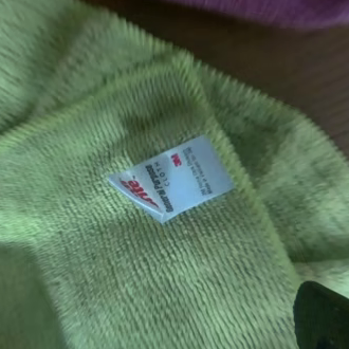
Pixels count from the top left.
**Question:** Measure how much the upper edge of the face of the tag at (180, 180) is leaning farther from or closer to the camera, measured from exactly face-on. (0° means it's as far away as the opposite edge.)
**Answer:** closer by 6 degrees

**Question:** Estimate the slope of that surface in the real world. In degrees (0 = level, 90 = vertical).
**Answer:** 10 degrees

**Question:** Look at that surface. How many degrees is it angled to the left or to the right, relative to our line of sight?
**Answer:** right by 2 degrees

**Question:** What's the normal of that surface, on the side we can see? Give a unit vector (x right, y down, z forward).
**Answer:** x=0.03, y=0.09, z=-1.00

